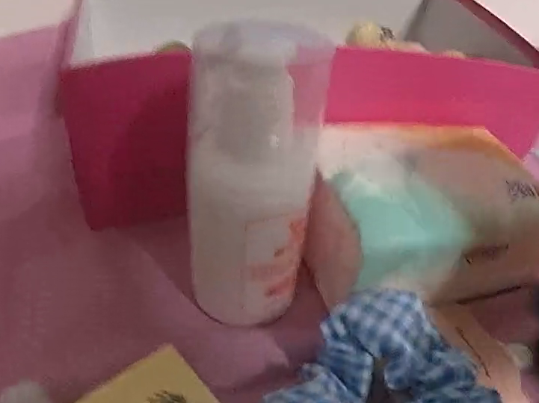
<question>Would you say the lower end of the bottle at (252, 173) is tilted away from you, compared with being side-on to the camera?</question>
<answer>yes</answer>
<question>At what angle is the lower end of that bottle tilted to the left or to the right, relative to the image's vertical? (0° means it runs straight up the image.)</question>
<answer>6 degrees to the left</answer>
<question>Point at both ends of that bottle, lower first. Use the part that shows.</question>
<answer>(238, 325) and (273, 22)</answer>
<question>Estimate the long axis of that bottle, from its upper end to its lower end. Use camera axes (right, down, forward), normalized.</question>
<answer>(-0.11, 0.89, 0.43)</answer>
